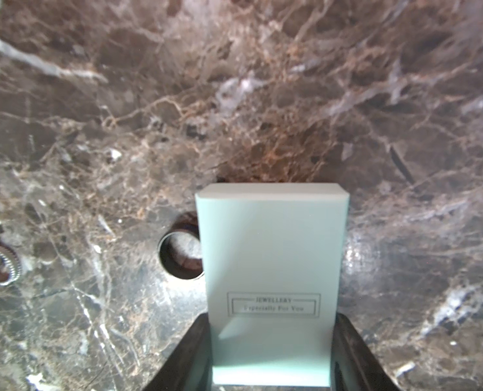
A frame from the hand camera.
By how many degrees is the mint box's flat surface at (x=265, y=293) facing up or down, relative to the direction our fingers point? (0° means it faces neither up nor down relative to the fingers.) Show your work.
Normal (right, down, forward): (-0.14, 0.25, -0.96)
Fingers: (0.12, -0.43, 0.90)
Result: Up by 11 degrees.
